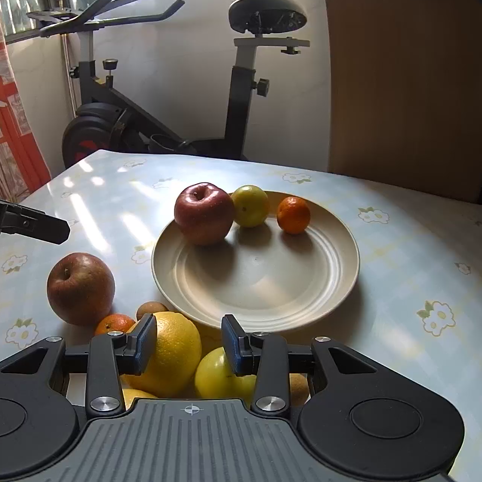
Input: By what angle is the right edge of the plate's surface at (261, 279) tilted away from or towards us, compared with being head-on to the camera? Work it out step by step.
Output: Normal (right, down, forward): x=-0.07, y=-0.77, z=-0.64
Result: 0 deg
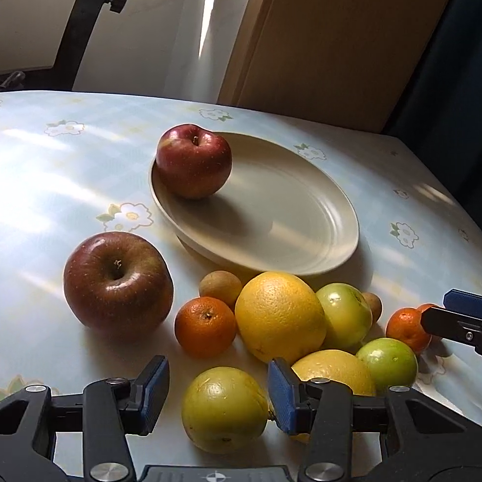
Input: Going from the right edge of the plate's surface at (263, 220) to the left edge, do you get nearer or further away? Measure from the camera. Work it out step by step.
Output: Normal (right, down, forward): x=0.28, y=-0.67, z=-0.68
Result: Nearer
